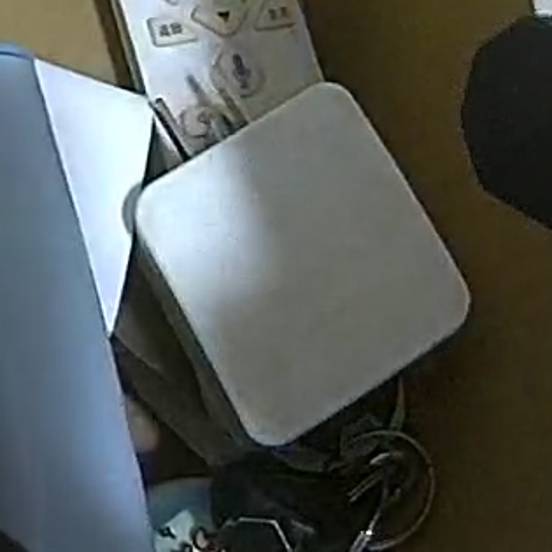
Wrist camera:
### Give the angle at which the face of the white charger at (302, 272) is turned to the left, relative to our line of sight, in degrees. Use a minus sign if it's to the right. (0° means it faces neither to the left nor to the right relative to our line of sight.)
-13

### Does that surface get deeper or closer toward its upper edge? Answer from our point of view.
Deeper

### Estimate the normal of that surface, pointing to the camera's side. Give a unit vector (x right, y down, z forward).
x=0.20, y=-0.23, z=-0.95

